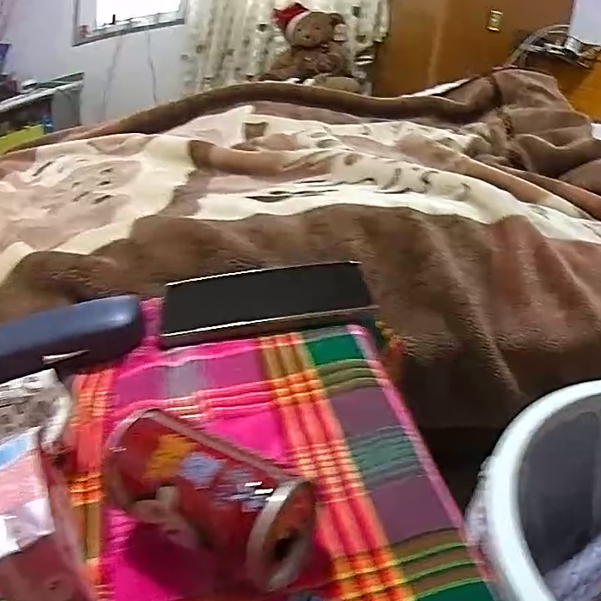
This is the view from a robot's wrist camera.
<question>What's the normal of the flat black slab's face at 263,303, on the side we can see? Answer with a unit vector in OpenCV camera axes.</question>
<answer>(-0.02, -0.84, -0.54)</answer>
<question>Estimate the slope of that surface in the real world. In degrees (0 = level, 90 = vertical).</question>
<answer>5°</answer>
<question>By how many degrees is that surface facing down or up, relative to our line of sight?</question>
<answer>up by 57°</answer>
